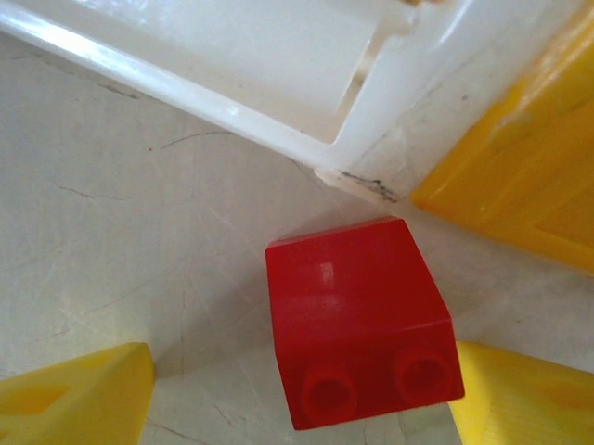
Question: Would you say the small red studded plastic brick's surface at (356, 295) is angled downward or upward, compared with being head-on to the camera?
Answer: Upward

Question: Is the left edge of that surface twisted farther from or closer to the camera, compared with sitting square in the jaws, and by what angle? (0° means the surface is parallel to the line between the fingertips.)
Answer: 10 degrees farther from the camera

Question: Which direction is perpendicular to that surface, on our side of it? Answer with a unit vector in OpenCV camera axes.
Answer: x=-0.18, y=-0.75, z=-0.64

